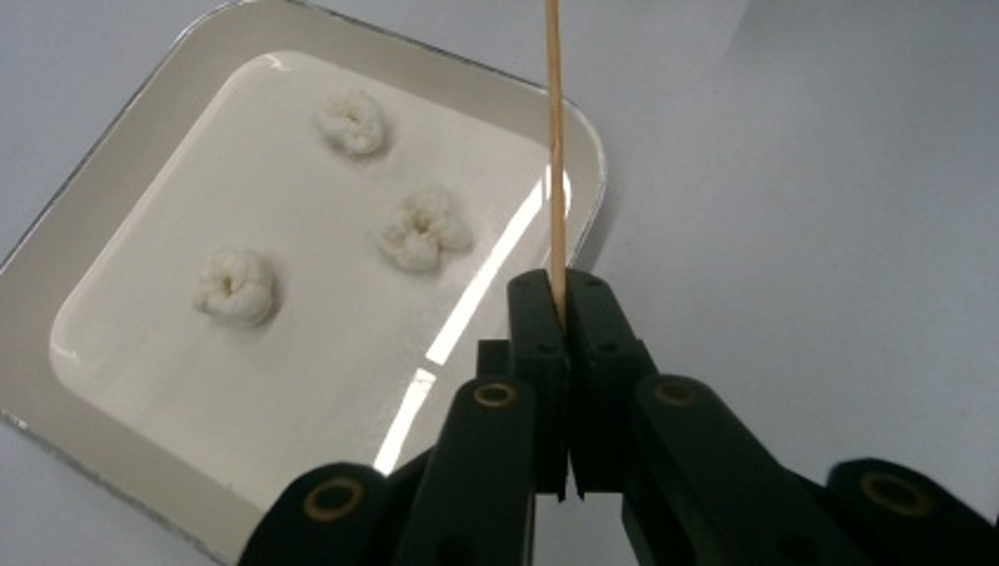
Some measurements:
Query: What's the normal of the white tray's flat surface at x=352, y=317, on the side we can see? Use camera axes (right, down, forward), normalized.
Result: (-0.08, -0.28, -0.96)
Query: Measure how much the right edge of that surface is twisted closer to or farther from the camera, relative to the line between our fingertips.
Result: 5° closer to the camera
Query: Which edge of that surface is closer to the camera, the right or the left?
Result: the right edge
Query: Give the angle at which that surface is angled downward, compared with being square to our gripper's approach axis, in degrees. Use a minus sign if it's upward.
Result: -34
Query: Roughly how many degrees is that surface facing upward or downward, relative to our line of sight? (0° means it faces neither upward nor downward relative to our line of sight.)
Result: 14° upward
